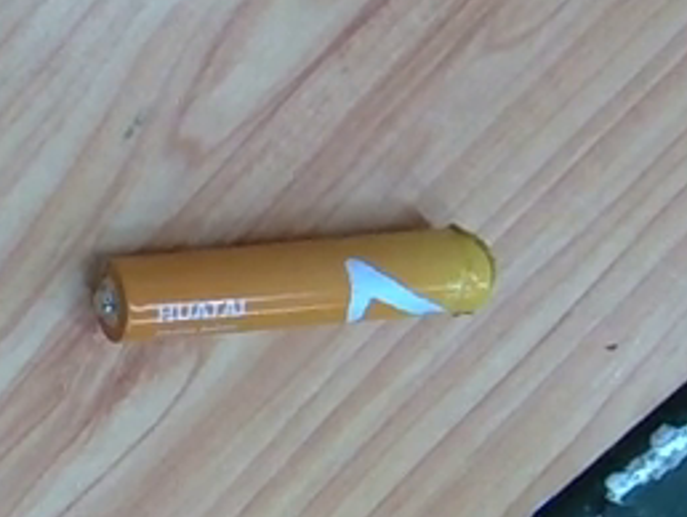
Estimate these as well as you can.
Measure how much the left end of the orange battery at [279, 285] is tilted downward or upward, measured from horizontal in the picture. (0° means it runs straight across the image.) Downward by 6 degrees.
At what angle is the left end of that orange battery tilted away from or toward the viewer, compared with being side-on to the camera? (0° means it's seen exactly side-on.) Toward the viewer by 26 degrees.
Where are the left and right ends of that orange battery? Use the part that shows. [94, 304] and [494, 264]
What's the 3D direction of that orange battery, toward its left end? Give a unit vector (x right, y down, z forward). x=-0.88, y=0.10, z=-0.47
